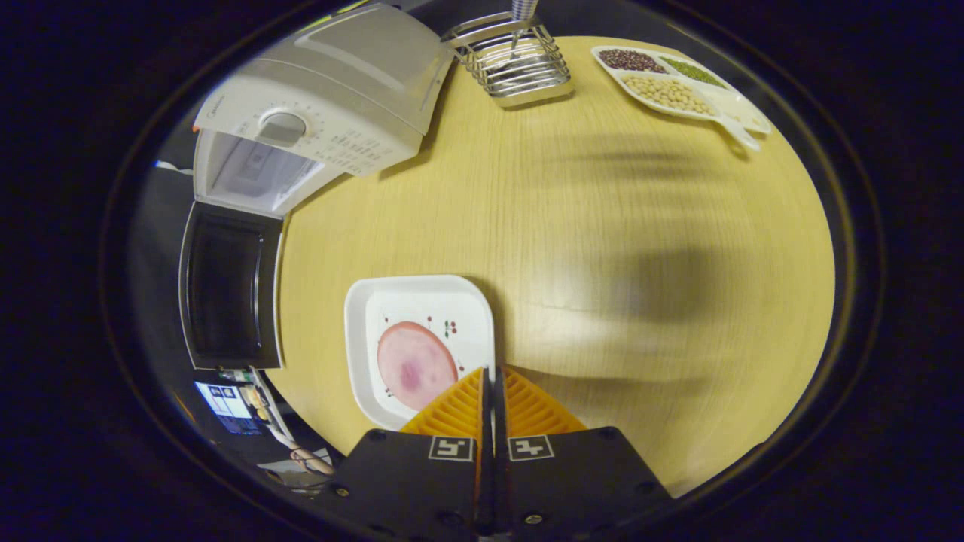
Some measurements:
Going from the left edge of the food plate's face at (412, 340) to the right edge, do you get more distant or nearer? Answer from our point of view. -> nearer
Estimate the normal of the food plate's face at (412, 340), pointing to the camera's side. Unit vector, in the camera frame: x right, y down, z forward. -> (-0.42, -0.12, -0.90)
